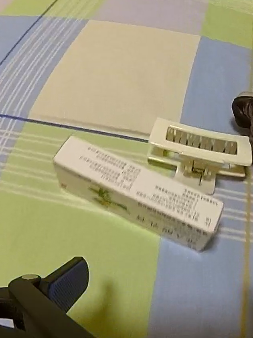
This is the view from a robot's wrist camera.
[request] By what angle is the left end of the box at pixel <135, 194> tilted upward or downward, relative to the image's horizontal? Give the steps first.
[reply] Ends: left <54, 157>; right <216, 230>
Result: 24 deg upward
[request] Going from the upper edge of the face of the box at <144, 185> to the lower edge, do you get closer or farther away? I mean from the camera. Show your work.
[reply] Normal (right, down, forward): [-0.01, -0.50, -0.87]
Result: Closer
